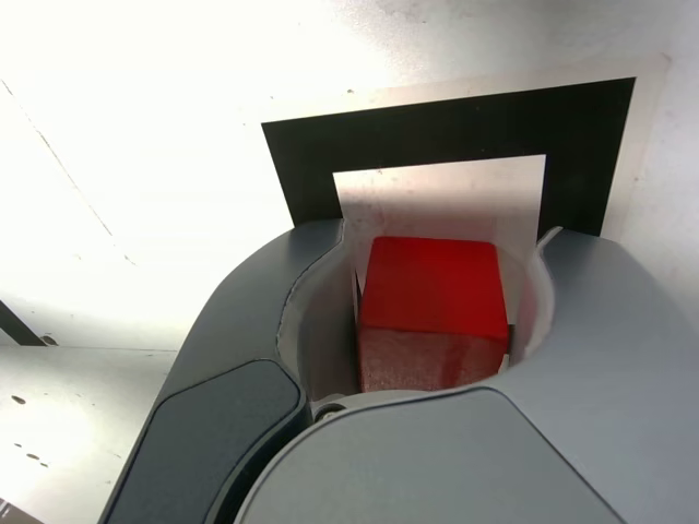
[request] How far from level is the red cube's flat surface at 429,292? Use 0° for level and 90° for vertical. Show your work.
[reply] Normal (right, down, forward): [-0.08, -0.71, -0.70]
Up: [-0.17, 0.65, -0.74]
Result: 86 deg
